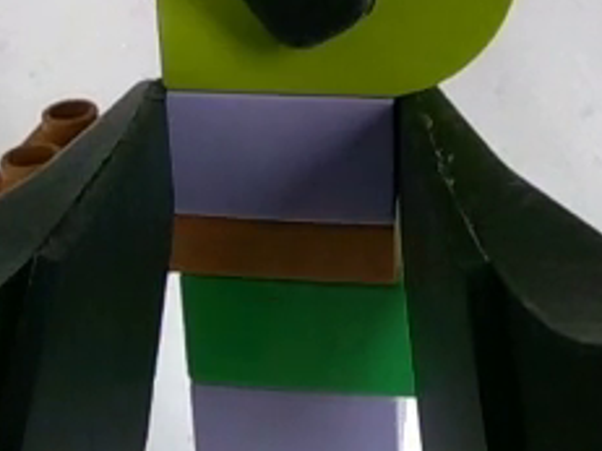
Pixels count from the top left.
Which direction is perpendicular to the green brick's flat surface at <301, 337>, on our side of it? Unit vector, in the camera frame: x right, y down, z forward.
(-0.12, 0.55, -0.83)

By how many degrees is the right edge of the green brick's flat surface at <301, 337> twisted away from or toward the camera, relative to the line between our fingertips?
Toward the camera by 6 degrees.

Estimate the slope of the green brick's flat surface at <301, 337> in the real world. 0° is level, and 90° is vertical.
46 degrees.

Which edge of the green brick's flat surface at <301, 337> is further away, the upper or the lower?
The lower edge.

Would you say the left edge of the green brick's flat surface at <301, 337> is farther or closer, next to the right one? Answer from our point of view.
Farther.

